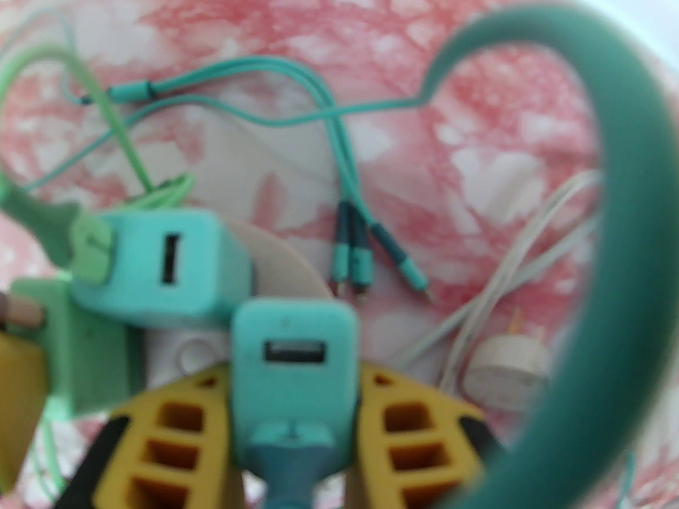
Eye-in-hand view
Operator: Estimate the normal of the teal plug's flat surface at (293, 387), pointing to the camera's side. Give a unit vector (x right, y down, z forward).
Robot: (0.07, -0.14, -0.99)
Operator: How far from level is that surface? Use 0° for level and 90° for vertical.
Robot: 2°
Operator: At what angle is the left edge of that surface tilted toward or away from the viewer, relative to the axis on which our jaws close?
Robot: away by 1°
